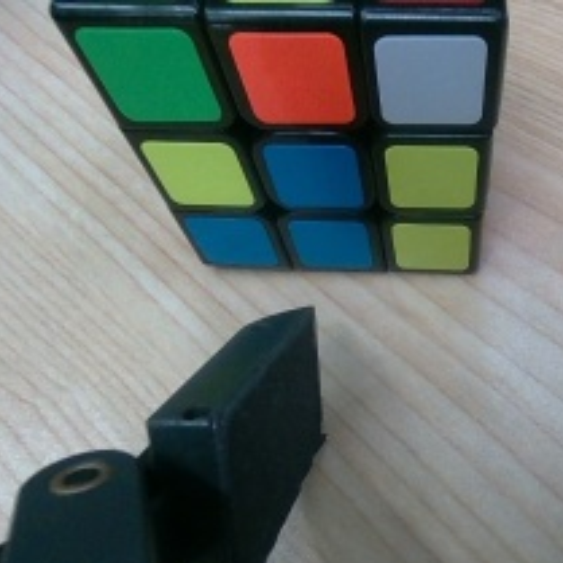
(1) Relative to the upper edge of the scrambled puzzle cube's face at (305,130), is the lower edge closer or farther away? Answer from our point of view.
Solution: farther away
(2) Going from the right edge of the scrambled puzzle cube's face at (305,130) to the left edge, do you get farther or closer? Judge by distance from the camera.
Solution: farther
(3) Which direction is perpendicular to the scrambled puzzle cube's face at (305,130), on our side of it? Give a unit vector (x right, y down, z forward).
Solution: x=-0.15, y=0.83, z=-0.54
